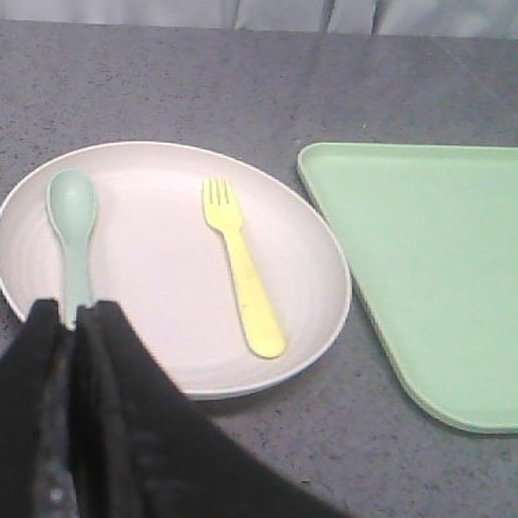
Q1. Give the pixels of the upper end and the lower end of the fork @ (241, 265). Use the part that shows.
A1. (211, 178) and (274, 357)

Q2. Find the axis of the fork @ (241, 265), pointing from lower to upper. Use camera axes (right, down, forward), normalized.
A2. [-0.24, -0.69, 0.68]

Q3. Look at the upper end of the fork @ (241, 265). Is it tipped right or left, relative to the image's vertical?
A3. left

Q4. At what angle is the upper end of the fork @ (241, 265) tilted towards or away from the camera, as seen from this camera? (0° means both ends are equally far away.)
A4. 44 degrees away from the camera

